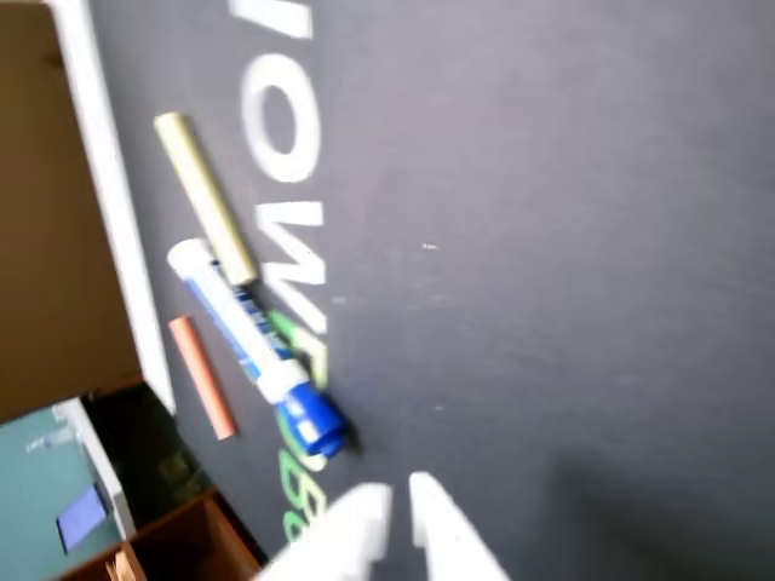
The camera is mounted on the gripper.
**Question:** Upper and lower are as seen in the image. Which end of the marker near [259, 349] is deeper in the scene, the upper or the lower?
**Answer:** upper

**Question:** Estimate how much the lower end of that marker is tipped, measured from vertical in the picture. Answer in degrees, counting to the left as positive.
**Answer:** -37

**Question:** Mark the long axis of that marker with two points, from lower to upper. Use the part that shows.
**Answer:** [336, 452] and [179, 243]

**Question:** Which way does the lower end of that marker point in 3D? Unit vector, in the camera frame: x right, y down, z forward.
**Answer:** x=0.65, y=0.64, z=-0.41

